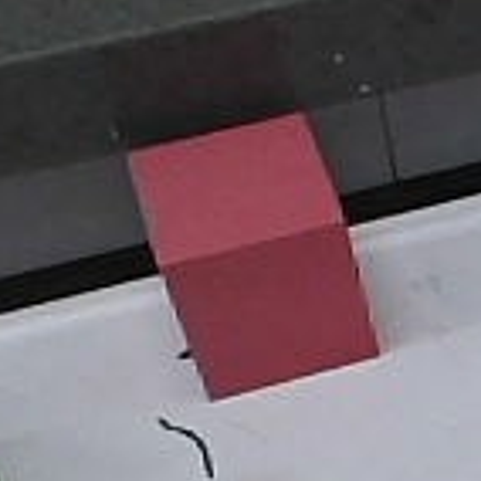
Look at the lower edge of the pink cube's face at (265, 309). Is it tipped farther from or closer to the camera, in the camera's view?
Farther.
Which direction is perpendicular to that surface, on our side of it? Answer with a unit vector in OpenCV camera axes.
x=0.18, y=0.63, z=-0.76
